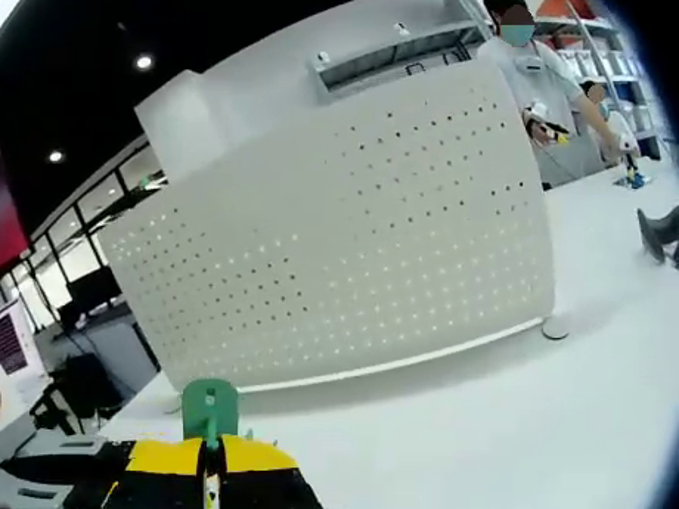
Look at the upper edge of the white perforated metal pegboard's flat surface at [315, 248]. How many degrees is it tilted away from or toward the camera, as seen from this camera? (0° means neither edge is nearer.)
14 deg toward the camera
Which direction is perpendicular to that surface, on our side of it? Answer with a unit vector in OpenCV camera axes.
x=-0.07, y=0.26, z=-0.96
